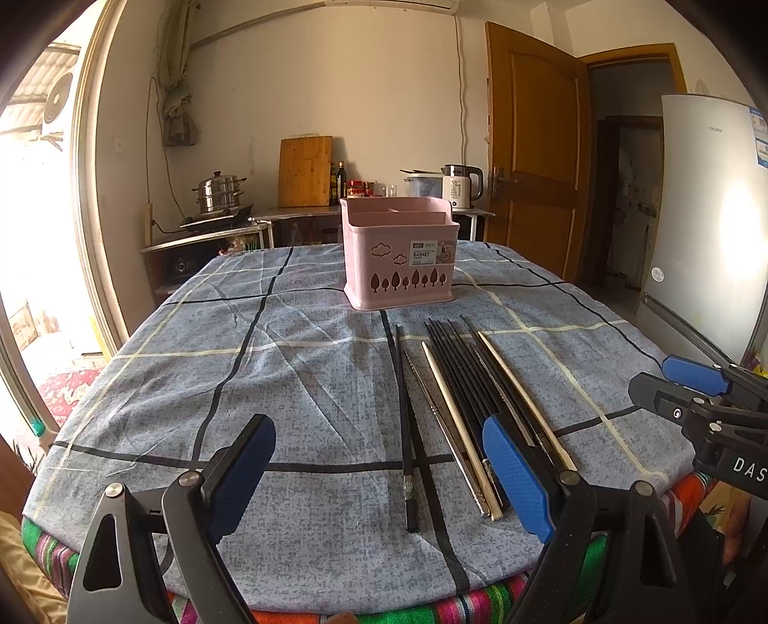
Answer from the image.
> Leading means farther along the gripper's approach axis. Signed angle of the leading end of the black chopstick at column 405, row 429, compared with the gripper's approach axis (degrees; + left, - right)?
0
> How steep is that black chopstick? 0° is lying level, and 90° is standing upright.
0 degrees
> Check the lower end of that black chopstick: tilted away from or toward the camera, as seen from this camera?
toward
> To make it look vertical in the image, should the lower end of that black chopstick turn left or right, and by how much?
turn it 5 degrees left
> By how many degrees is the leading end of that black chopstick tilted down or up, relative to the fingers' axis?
16 degrees up
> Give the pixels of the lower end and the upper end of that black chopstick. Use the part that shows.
column 412, row 532 and column 395, row 325
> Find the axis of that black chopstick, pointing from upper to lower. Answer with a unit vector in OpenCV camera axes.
(0.01, 0.45, -0.89)
